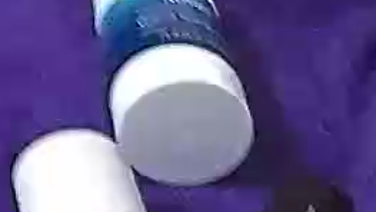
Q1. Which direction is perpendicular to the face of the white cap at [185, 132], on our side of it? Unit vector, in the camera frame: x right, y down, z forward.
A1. (0.13, 0.57, -0.81)

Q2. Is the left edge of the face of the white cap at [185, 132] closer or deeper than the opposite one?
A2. closer

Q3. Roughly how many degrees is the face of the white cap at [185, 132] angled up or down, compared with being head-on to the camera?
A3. down by 37°

